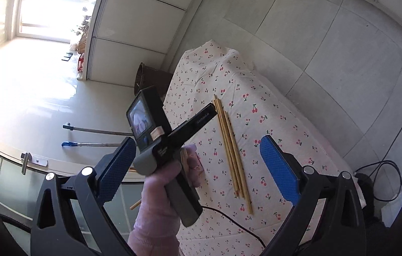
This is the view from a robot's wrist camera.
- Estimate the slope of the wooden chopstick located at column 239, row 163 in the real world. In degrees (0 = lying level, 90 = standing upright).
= 0°
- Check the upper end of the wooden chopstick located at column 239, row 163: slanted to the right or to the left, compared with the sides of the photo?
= left
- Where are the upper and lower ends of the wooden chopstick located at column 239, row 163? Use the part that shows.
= column 225, row 111 and column 250, row 214
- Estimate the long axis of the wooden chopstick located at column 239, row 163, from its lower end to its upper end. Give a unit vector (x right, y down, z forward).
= [-0.18, -0.93, 0.31]
